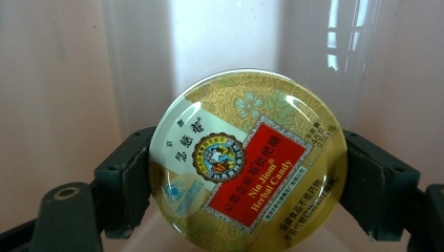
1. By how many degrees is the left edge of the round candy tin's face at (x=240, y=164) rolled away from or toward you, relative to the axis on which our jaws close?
0°
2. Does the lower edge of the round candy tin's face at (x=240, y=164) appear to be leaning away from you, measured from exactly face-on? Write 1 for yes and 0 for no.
1
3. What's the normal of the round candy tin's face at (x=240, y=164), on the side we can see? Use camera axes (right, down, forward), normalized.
(0.01, 0.23, -0.97)
